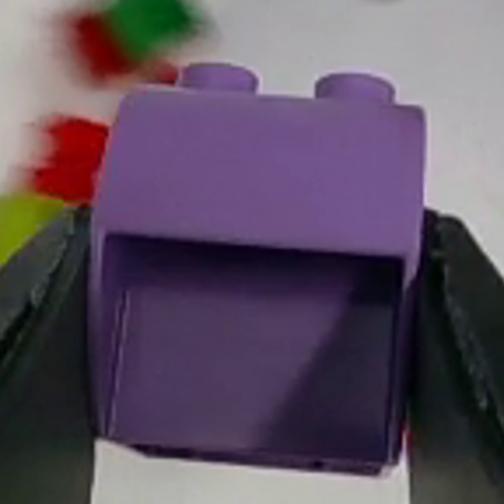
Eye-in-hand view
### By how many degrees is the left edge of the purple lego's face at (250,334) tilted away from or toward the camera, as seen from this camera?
Away by 7 deg

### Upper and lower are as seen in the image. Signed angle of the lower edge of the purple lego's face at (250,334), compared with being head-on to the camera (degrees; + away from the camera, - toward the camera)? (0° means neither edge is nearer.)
4

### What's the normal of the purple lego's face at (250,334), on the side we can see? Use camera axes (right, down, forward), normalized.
x=-0.11, y=0.00, z=-0.99

